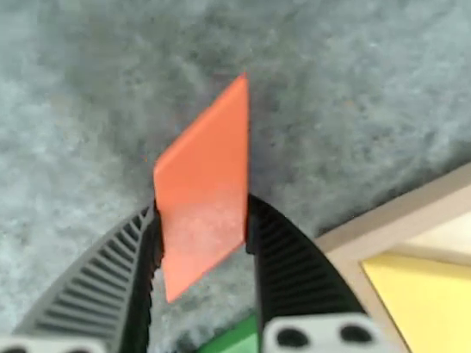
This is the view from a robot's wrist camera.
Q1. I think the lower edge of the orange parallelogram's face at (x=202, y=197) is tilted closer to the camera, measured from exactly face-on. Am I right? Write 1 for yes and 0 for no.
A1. 0

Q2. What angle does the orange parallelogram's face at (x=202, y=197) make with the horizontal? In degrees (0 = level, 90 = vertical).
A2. 4°.

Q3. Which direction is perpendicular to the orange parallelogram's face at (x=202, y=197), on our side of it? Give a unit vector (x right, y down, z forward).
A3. (0.00, 0.47, -0.88)

